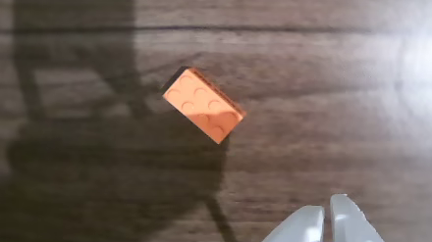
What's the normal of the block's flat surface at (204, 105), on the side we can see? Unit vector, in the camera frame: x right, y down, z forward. [-0.14, 0.08, -0.99]
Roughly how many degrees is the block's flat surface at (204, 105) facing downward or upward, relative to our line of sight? Down by 2°.
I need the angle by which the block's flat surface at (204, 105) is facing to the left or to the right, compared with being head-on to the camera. Left by 10°.
